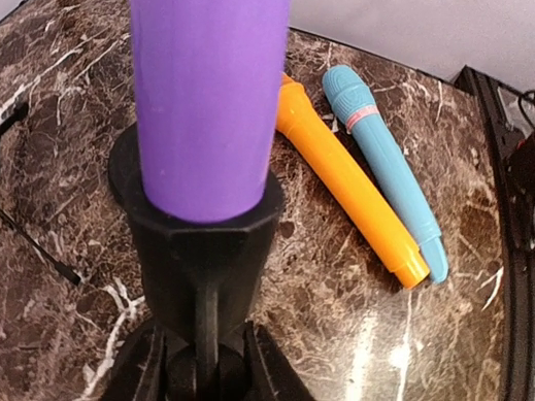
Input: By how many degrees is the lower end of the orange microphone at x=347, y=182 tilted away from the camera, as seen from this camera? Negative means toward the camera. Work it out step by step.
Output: Ends: lower x=417, y=283; upper x=271, y=85
Axis, upper to lower (right, down, forward): [0.54, 0.80, -0.26]
Result: -11
